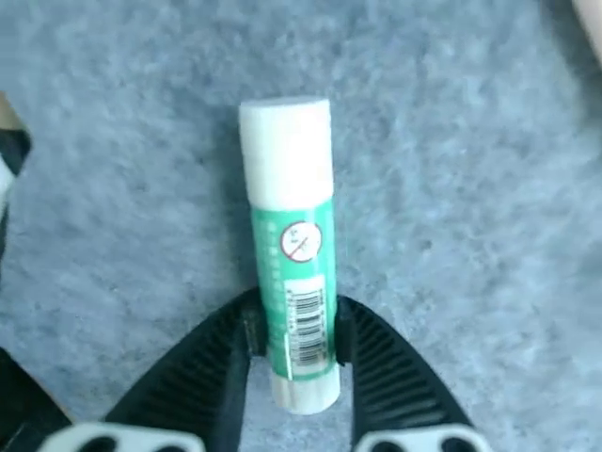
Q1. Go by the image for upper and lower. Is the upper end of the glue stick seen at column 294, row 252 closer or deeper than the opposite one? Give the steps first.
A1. Ends: upper column 283, row 98; lower column 306, row 414
Axis, lower to upper (right, down, forward): [-0.06, -0.92, -0.39]
Result: Closer

